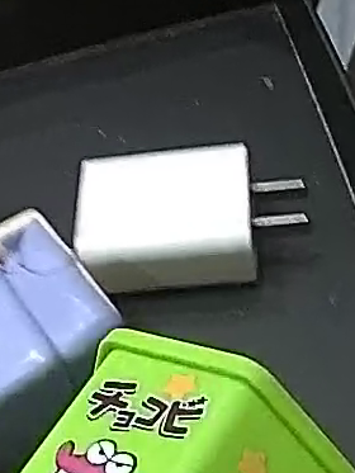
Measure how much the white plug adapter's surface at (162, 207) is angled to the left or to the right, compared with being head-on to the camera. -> to the left by 14°
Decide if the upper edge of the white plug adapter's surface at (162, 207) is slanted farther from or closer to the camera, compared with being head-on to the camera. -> farther from the camera
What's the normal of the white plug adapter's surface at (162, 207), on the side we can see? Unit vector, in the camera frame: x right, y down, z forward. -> (-0.17, -0.60, -0.78)
